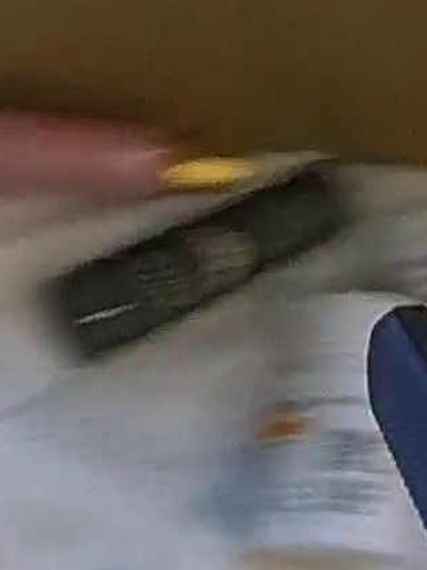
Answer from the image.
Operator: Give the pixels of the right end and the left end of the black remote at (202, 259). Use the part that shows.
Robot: (341, 188) and (62, 326)
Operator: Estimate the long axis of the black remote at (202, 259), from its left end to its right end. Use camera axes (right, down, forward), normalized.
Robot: x=0.78, y=-0.40, z=0.47
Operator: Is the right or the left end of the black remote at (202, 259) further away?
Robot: The right end
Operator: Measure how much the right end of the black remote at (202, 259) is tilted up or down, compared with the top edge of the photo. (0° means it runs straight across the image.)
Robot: 26 degrees up
